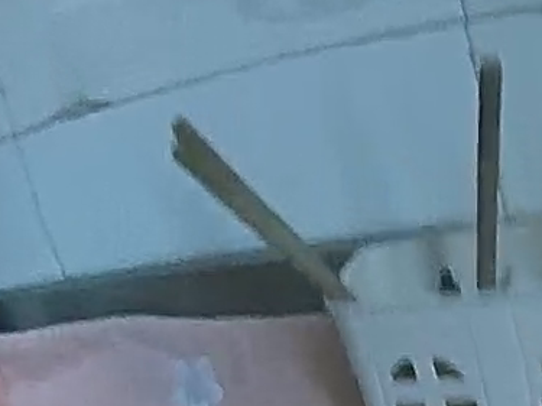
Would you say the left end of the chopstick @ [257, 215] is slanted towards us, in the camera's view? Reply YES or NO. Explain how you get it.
Ends: left [166, 129]; right [349, 301]
Axis, right to left (right, down, forward): (-0.68, -0.65, -0.34)
Result: YES

